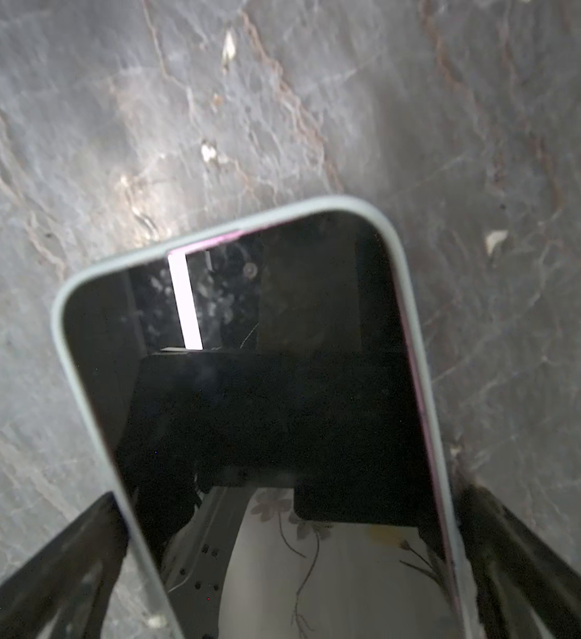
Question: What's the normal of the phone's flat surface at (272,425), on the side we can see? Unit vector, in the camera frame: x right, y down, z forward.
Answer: (-0.01, 0.26, -0.97)

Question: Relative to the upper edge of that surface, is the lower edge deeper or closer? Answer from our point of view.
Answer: Deeper.

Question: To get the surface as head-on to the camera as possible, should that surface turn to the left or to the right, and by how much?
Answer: Turn it 4° right.

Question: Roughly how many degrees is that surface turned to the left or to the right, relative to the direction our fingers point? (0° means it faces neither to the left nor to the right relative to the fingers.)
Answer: 1° left.

